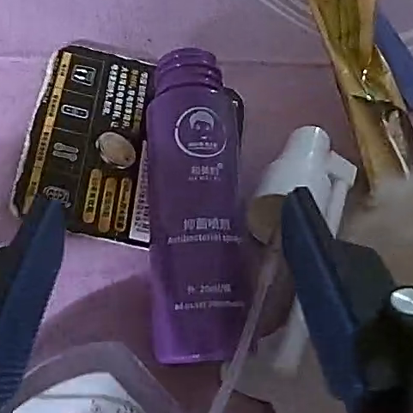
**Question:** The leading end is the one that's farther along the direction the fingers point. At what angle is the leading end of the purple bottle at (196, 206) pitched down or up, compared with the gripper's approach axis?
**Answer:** up by 45°

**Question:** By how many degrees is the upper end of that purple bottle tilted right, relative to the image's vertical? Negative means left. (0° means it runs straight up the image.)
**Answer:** -3

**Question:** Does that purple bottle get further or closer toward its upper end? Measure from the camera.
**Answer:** further

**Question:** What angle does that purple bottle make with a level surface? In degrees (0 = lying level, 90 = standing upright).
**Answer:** 5°

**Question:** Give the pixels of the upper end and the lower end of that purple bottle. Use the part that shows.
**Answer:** (187, 48) and (204, 362)

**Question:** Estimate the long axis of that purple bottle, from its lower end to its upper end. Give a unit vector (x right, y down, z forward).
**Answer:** (-0.06, -0.96, 0.27)

